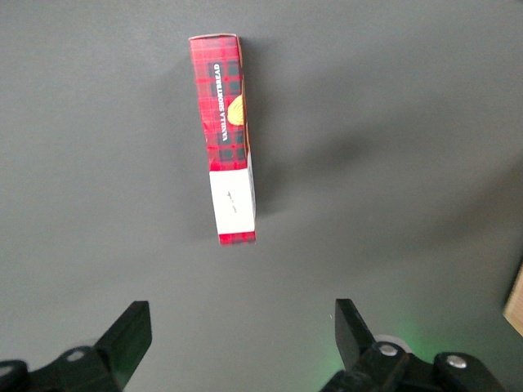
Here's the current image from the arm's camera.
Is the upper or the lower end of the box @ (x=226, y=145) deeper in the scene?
Lower
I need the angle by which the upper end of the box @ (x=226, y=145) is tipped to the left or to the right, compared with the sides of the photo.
Left by 7°
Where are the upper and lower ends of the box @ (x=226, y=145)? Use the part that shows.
(x=212, y=34) and (x=239, y=243)
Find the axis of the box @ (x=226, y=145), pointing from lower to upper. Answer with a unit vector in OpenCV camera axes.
[-0.07, -0.88, -0.47]
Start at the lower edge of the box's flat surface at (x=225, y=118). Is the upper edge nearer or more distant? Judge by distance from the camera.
Nearer
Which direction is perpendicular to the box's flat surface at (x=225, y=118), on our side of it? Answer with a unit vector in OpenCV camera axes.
[0.04, 0.48, -0.88]
